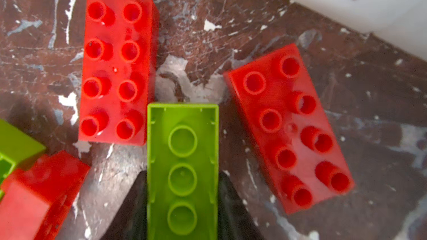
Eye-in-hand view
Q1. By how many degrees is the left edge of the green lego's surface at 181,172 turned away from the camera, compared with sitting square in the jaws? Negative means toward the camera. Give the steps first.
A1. Normal (right, down, forward): x=0.12, y=0.17, z=-0.98
Line between the fingertips: x=0.98, y=-0.02, z=0.18
Result: 3

